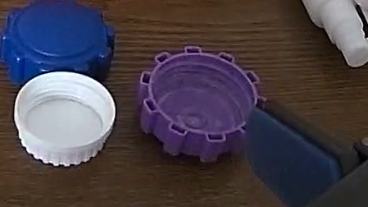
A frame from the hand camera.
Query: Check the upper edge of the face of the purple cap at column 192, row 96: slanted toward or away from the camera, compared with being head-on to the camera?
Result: Away from the camera.
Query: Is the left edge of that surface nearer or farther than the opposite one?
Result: Nearer.
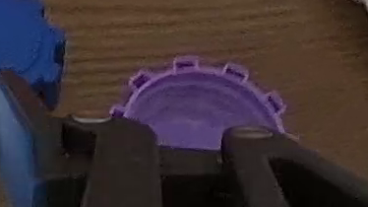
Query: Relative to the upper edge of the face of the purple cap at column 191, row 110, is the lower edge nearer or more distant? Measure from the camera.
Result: Nearer.
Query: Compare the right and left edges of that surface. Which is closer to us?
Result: The left edge.
